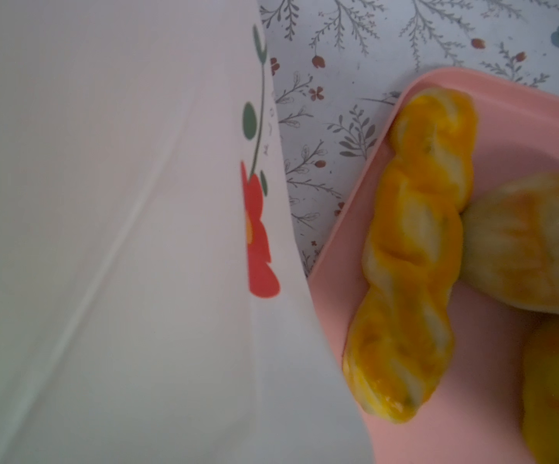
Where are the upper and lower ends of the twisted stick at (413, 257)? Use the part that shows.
(439, 88) and (387, 423)
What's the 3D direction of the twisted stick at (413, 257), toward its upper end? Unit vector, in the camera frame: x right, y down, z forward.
(0.20, -0.97, 0.14)
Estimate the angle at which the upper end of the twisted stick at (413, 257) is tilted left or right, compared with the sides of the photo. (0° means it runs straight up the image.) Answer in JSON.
{"direction": "right", "degrees": 9}
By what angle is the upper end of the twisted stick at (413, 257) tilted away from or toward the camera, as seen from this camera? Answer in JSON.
{"direction": "away", "degrees": 10}
